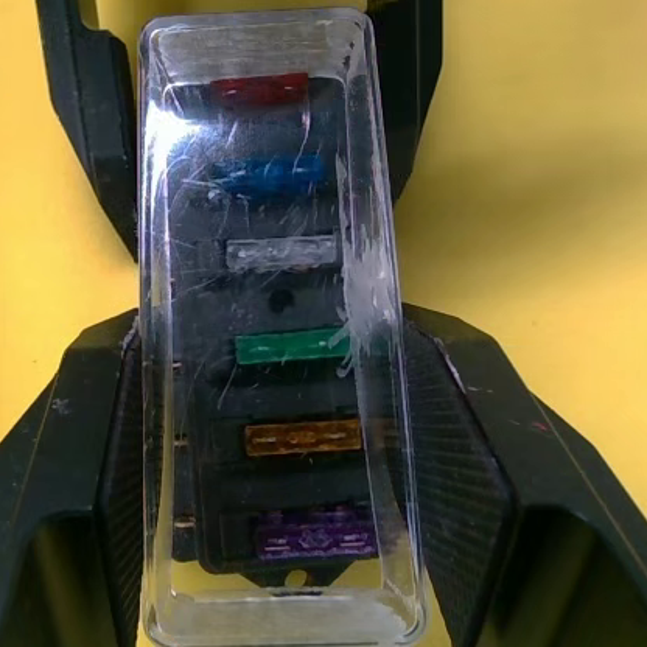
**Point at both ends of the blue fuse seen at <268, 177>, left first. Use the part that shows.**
<213, 178> and <324, 176>

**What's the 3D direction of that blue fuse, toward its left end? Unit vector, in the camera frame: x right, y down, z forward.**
(-0.97, 0.04, -0.25)

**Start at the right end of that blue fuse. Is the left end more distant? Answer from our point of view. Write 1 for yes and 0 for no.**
0

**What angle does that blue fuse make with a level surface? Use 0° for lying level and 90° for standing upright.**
2 degrees

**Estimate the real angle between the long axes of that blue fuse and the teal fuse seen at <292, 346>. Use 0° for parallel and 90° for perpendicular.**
3 degrees

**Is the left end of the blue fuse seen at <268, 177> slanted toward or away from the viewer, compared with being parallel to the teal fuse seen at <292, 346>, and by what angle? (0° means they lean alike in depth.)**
0 degrees

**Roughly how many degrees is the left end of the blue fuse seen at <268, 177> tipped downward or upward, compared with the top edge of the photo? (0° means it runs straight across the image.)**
1 degree down

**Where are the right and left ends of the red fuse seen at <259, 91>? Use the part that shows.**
<307, 87> and <211, 94>

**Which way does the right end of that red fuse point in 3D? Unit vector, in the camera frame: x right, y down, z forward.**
(0.99, -0.07, 0.15)

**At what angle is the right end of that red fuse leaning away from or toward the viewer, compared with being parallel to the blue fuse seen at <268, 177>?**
4 degrees toward

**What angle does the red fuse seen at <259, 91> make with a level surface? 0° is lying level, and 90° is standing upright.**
4 degrees

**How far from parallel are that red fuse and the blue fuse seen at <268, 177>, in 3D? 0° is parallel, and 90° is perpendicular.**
6 degrees

